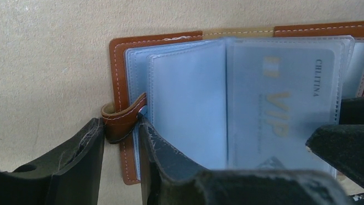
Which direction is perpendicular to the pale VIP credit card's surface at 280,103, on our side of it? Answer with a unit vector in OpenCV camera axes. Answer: (-0.48, 0.30, -0.82)
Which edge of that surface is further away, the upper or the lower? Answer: lower
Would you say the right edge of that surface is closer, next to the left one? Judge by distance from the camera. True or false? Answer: true
